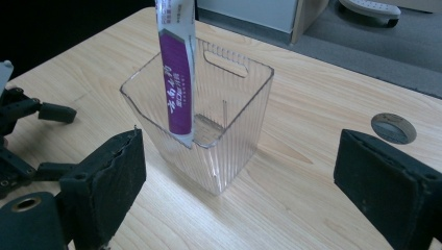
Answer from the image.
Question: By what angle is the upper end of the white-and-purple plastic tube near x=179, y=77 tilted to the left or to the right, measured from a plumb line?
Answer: 12 degrees to the right

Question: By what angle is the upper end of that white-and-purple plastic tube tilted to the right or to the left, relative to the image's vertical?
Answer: 3 degrees to the left

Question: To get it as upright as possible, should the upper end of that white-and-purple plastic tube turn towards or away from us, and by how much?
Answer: Turn it 25 degrees towards us

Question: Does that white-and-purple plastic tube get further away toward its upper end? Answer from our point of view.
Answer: No

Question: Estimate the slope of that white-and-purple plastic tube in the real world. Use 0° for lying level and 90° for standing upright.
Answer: 63 degrees

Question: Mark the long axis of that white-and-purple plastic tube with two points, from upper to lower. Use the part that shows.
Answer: x=175, y=0 and x=183, y=146

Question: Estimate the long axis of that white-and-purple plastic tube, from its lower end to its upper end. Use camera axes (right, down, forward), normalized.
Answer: [0.02, -0.90, -0.43]

